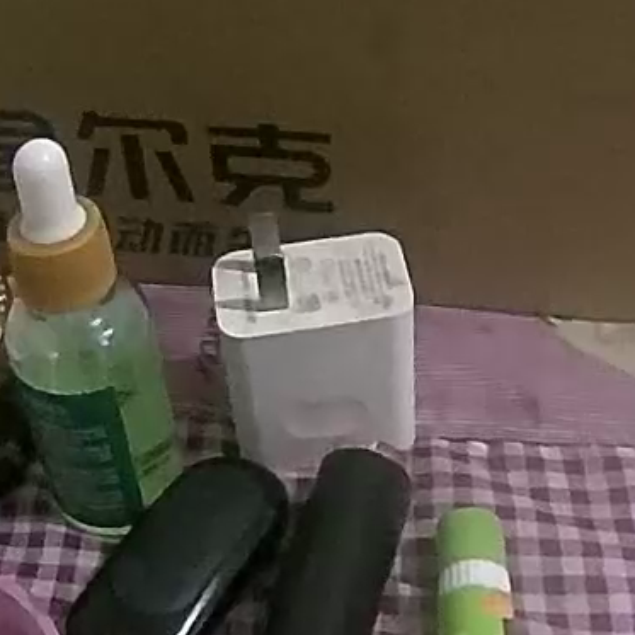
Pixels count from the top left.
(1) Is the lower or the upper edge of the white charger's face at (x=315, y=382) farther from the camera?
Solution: The lower edge
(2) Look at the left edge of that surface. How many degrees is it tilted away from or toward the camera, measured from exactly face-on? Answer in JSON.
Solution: {"direction": "toward", "degrees": 9}
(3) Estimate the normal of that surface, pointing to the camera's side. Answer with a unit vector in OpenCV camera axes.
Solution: [0.11, 0.66, -0.74]
